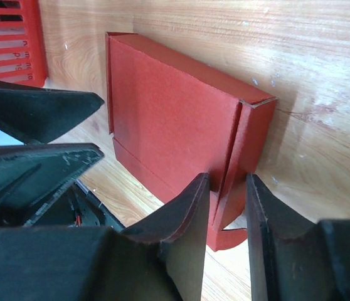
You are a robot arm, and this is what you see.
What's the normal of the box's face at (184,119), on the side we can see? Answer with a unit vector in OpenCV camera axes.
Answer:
x=-0.78, y=0.28, z=-0.55
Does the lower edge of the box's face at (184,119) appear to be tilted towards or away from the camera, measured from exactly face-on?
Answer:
Away from the camera
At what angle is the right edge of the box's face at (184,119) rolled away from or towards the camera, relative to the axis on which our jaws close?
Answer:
41 degrees towards the camera
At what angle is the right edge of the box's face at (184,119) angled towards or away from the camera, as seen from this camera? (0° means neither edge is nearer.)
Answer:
52 degrees towards the camera
